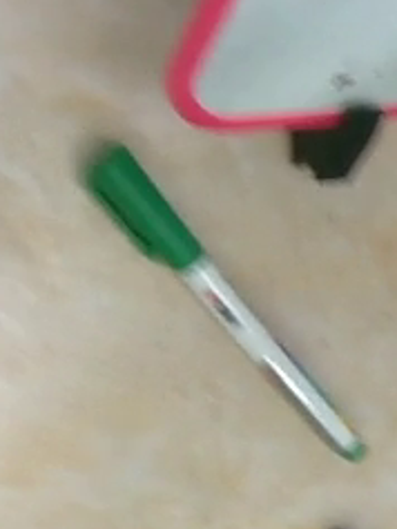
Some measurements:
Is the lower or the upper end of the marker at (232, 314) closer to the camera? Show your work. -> Ends: upper (93, 156); lower (360, 458)
Axis, lower to upper (right, down, forward): x=-0.55, y=-0.70, z=-0.45
Result: the upper end
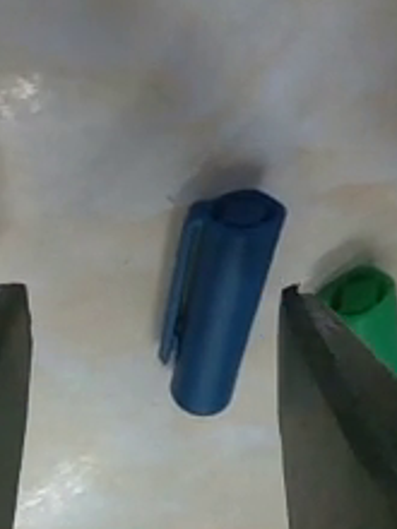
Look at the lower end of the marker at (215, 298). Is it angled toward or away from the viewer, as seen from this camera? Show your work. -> Ends: lower (189, 413); upper (240, 186)
Axis, upper to lower (right, down, forward): x=-0.16, y=0.77, z=0.61
Result: away from the viewer
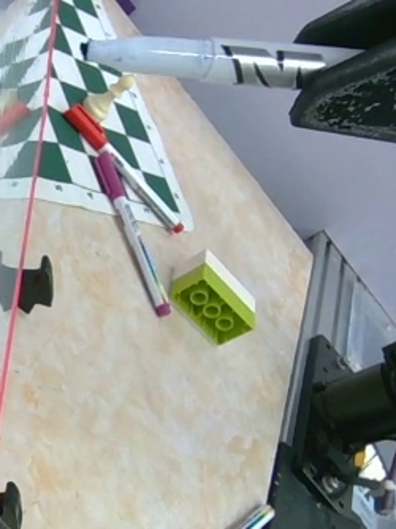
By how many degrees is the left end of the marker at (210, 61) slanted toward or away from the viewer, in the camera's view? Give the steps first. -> Ends: left (80, 51); right (355, 73)
Axis, right to left (right, down, forward): x=-0.95, y=-0.12, z=-0.30
Result: toward the viewer by 16°
